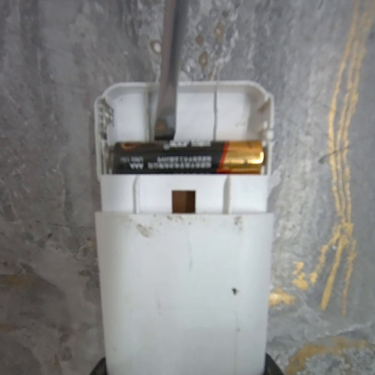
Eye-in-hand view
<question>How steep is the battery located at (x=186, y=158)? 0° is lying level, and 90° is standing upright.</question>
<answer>1°</answer>
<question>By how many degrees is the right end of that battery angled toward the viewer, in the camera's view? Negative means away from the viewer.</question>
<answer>-1</answer>
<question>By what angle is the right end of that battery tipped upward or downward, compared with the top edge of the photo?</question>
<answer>0°</answer>
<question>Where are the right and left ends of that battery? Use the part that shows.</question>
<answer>(x=264, y=158) and (x=109, y=158)</answer>
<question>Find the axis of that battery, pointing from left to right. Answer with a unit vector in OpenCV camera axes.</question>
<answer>x=1.00, y=0.00, z=0.02</answer>
